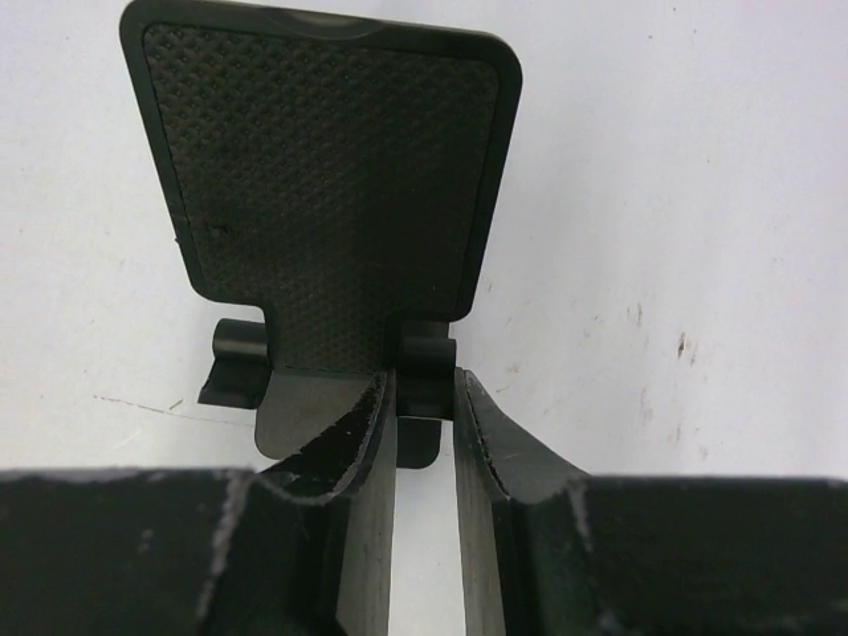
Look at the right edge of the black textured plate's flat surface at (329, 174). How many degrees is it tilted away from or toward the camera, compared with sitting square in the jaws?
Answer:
Toward by 1 degree.
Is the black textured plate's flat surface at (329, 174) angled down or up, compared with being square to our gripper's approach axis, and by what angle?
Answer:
Up by 8 degrees.
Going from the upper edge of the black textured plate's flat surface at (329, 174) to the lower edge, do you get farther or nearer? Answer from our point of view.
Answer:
Farther.
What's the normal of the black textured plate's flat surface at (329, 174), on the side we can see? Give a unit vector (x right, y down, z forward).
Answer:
x=-0.02, y=0.68, z=-0.73
